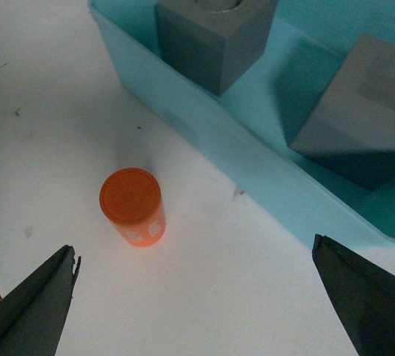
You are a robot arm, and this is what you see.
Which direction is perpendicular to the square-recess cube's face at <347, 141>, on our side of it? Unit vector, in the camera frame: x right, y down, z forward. (-0.57, 0.71, -0.41)
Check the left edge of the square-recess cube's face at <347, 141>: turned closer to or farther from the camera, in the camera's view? Farther
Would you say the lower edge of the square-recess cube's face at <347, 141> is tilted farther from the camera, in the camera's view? Yep
